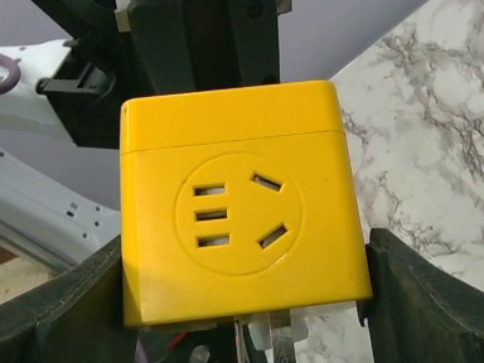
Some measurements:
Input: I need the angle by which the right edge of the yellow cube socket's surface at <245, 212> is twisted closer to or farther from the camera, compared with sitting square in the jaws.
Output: farther by 1 degree
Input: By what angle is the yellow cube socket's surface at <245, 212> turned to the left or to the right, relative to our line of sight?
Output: left by 4 degrees
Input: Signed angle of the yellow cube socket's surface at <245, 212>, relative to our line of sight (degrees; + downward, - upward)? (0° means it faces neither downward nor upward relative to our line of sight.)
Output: -15
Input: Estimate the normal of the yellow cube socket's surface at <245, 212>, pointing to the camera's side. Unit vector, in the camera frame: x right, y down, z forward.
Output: [-0.07, -0.32, -0.94]
